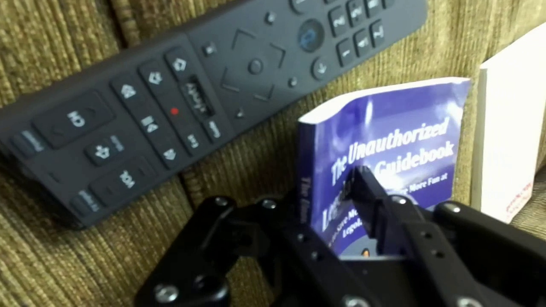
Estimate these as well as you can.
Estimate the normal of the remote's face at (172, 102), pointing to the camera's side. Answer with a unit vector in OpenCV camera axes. x=0.47, y=0.31, z=-0.82
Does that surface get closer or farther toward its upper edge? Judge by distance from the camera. Closer.
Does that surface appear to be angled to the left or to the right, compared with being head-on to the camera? To the right.
